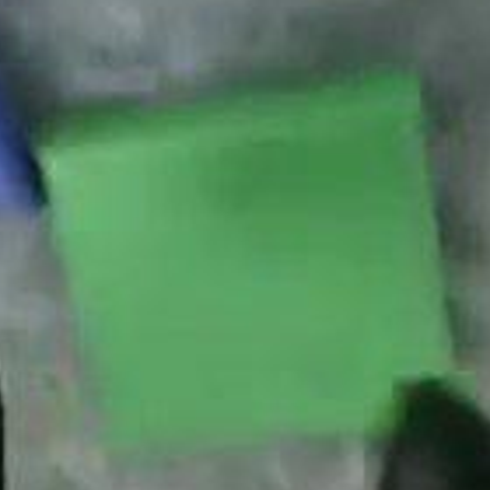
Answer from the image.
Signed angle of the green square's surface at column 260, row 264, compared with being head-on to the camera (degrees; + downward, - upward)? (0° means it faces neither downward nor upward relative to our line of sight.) 31
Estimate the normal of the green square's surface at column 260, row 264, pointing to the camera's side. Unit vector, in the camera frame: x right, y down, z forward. [0.02, 0.51, -0.86]
